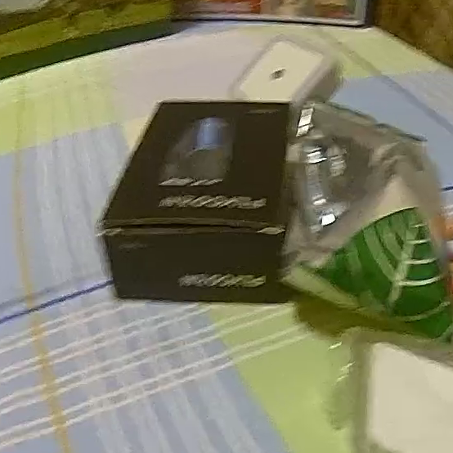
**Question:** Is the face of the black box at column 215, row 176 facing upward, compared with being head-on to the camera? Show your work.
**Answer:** Normal (right, down, forward): x=-0.03, y=-0.81, z=-0.58
Result: Yes

